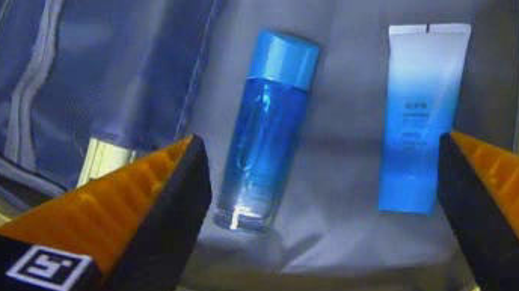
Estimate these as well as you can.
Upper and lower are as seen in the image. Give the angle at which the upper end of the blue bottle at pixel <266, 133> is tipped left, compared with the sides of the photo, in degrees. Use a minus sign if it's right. -15
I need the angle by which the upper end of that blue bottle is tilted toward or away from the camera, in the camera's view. 4 deg toward
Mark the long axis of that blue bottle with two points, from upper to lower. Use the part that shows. <293, 35> and <238, 231>
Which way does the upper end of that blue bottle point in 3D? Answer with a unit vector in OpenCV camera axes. [0.24, -0.97, -0.10]
